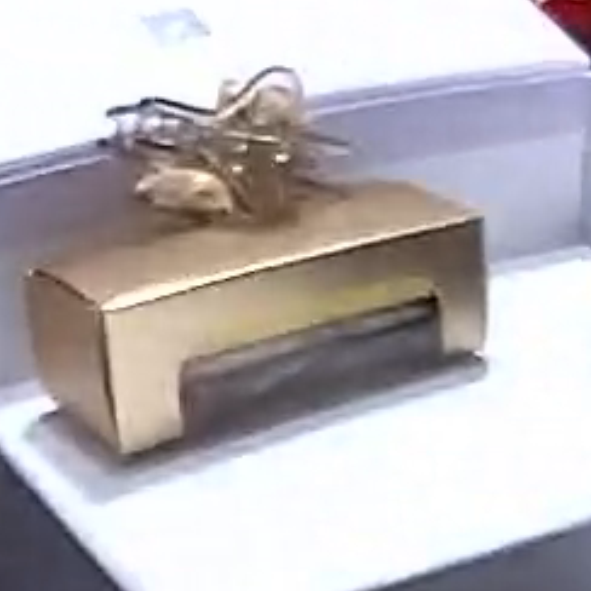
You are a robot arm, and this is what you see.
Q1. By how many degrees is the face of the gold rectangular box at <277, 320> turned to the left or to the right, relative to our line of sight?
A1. right by 30°

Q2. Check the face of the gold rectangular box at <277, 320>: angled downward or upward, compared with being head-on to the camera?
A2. down

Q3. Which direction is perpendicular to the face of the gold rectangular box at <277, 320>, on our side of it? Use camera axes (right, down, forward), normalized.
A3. x=0.50, y=0.19, z=-0.84

